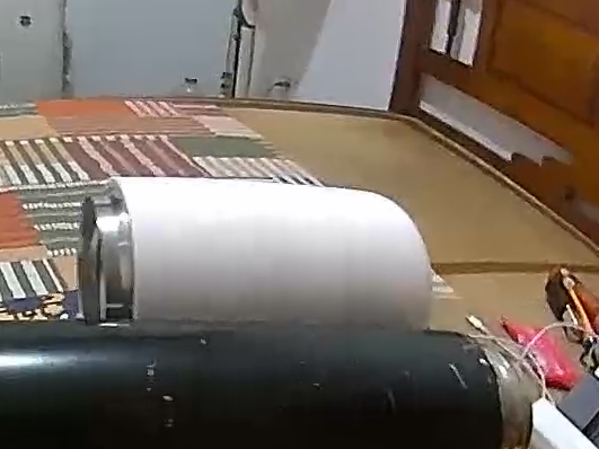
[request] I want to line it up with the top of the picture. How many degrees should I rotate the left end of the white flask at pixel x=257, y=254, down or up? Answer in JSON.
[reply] {"turn": "none", "degrees": 0}
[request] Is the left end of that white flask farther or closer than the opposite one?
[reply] closer
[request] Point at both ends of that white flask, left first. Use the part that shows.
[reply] x=77, y=258 and x=436, y=259
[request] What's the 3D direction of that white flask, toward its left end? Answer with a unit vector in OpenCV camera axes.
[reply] x=-0.89, y=0.00, z=-0.45
